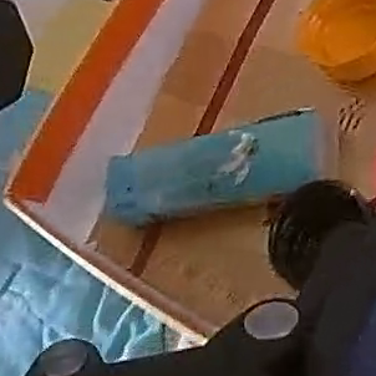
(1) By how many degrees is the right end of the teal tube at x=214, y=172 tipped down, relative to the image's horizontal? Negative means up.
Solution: -15
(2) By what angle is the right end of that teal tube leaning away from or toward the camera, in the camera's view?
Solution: 35 deg toward the camera
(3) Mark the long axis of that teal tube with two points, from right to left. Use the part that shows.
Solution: x=331, y=139 and x=99, y=203
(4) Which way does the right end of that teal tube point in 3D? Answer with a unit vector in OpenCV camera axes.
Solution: [0.77, -0.22, -0.60]
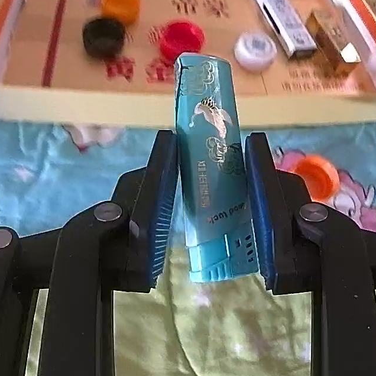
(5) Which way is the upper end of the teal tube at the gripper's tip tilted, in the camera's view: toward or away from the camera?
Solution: away from the camera
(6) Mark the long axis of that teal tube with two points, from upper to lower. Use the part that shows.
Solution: x=203, y=51 and x=221, y=281
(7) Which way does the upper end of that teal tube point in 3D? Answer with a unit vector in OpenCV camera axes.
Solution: [-0.05, -0.97, 0.22]
